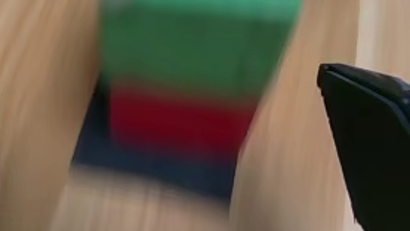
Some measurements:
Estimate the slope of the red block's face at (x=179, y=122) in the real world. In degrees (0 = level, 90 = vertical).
90°.
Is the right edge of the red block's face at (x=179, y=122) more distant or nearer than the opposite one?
Nearer.
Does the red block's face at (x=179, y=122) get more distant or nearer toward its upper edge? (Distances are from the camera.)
Nearer.
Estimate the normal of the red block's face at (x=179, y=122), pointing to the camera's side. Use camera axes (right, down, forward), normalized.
(-0.14, 0.88, -0.45)
